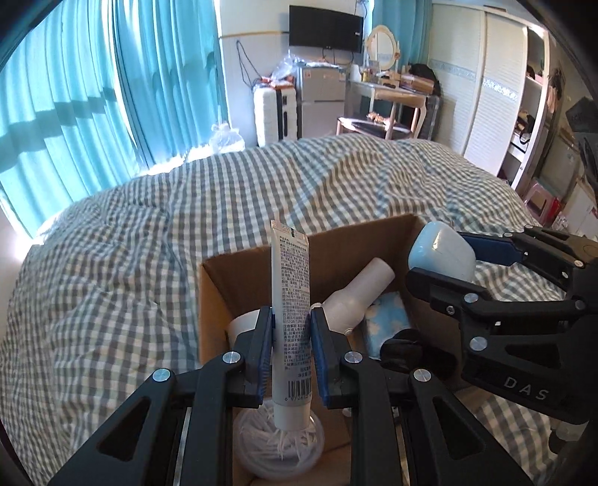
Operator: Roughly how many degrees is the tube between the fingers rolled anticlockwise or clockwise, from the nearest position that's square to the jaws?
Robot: Anticlockwise by 2 degrees
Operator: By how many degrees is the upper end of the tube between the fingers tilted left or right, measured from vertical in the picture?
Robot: Left by 2 degrees
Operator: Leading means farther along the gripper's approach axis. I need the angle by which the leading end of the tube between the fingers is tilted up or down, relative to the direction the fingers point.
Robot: Up by 57 degrees
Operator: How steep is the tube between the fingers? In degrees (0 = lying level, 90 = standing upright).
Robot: 19 degrees
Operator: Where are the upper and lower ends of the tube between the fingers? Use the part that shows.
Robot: [288, 220] and [294, 430]
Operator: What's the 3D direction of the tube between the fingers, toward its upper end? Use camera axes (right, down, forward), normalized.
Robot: (-0.04, -0.93, 0.36)
